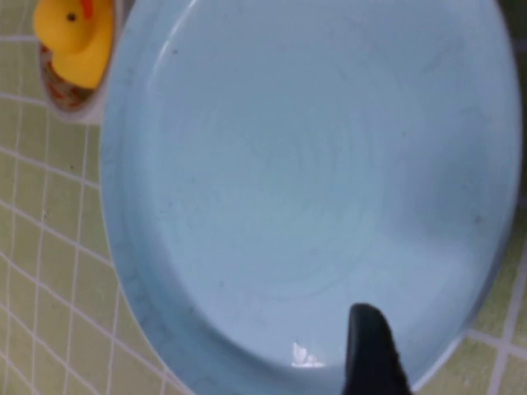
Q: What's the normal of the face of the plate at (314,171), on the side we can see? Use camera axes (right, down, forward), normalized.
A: (-0.65, 0.03, -0.76)
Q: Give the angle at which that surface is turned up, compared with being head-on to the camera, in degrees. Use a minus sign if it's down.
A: 0
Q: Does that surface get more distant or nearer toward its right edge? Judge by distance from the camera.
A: Nearer.
